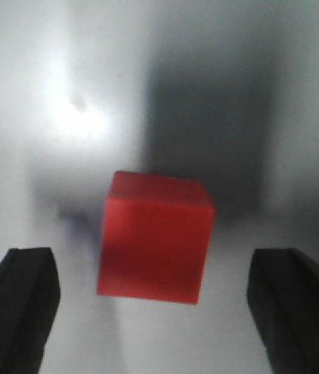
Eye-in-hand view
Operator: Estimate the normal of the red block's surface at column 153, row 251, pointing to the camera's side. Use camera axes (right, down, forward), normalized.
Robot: (-0.02, 0.25, -0.97)
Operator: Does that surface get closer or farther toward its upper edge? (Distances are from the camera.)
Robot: closer
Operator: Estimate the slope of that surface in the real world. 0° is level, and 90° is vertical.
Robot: 2°
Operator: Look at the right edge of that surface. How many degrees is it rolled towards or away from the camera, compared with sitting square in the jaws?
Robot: towards by 4°
